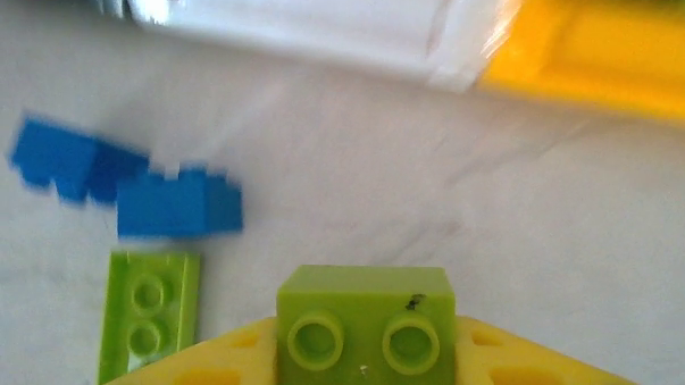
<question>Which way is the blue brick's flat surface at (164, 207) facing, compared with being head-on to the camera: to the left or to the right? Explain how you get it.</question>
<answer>Normal (right, down, forward): (-0.15, -0.11, -0.98)
Result: To the left.</answer>
